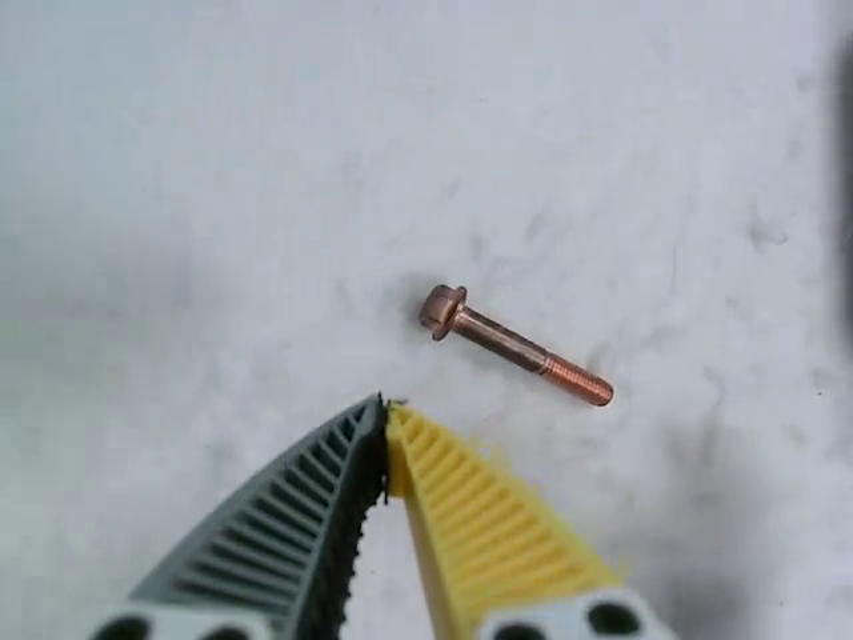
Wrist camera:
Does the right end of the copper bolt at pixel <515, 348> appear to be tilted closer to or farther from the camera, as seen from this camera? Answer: farther from the camera
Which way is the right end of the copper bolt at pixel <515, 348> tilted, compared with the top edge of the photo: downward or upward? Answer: downward
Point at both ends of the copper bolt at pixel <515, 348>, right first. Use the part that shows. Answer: <611, 399> and <425, 300>
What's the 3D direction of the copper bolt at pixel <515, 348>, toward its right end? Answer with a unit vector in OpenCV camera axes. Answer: (0.87, 0.46, 0.20)
